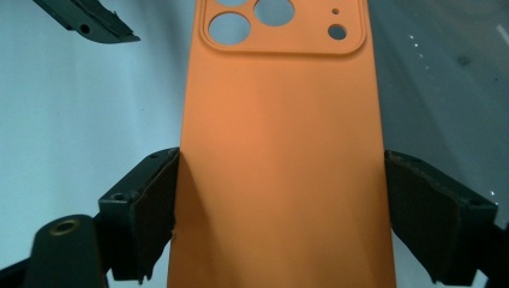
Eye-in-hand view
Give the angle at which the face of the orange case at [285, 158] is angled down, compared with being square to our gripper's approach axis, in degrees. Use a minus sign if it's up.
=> -32
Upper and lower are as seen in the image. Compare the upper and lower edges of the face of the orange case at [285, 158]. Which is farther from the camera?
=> Upper
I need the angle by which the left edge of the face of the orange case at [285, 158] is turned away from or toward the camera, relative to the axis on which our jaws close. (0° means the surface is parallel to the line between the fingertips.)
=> 0°
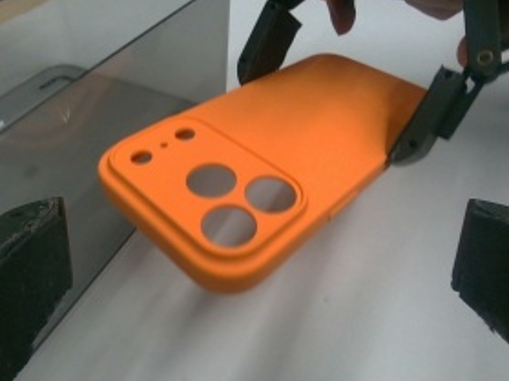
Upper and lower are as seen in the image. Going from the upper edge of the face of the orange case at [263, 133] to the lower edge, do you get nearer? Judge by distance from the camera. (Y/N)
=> Y
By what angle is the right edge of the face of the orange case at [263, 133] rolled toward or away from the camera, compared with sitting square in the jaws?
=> Away by 5°
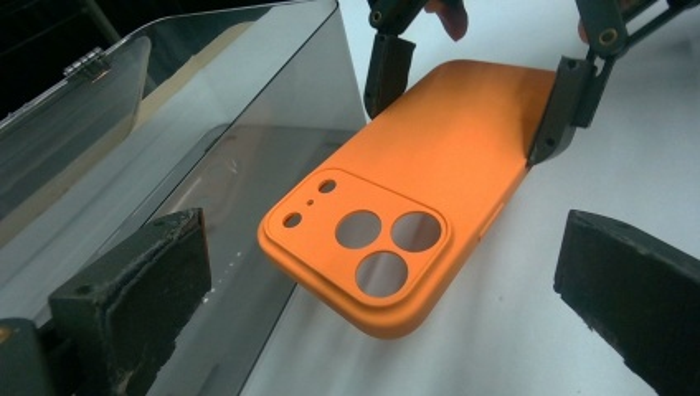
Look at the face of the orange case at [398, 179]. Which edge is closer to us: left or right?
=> Right
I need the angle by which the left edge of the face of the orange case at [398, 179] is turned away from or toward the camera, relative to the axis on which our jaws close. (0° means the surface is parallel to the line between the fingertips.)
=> Away by 13°
